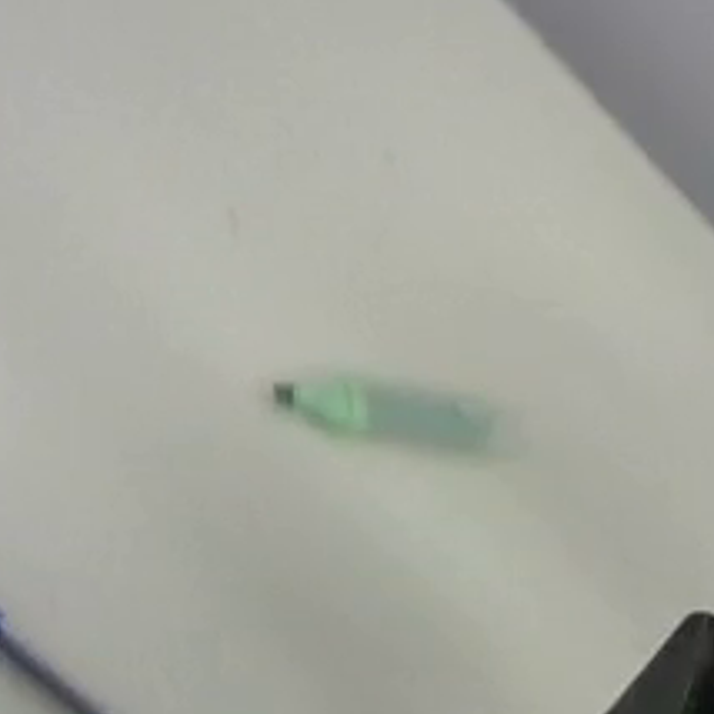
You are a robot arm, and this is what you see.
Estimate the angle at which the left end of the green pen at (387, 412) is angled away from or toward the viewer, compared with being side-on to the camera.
toward by 30 deg

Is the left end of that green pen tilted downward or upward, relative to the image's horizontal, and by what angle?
up by 10 deg

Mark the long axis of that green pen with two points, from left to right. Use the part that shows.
(274, 393) and (495, 430)

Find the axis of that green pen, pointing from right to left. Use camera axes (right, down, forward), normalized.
x=-0.86, y=-0.17, z=-0.47

